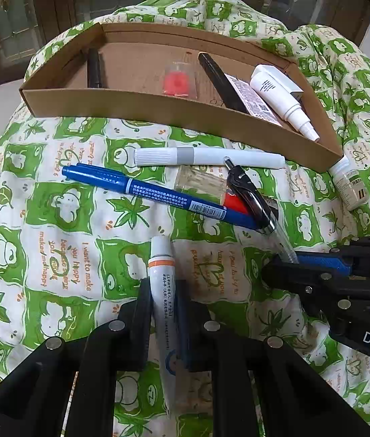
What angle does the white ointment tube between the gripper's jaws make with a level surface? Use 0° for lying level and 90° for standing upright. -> 3°
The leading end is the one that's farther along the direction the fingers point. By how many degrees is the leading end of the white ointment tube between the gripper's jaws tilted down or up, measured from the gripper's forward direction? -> up by 59°
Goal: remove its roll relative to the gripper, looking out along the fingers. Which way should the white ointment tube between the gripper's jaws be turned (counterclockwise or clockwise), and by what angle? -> turn it clockwise by 5°
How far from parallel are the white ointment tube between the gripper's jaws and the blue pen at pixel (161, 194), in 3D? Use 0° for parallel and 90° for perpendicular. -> 71°
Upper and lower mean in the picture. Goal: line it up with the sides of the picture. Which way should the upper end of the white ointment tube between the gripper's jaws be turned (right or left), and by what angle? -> turn it right by 4°
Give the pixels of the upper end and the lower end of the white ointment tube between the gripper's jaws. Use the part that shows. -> (158, 235) and (172, 413)
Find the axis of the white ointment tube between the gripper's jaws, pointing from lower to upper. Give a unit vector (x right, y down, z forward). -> x=-0.11, y=-0.94, z=0.31
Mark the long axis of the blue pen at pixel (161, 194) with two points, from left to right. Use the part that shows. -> (62, 168) and (259, 226)
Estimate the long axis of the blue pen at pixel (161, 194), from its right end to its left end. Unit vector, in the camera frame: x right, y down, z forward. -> x=-0.95, y=-0.29, z=-0.14
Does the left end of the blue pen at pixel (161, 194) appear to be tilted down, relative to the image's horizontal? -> nope
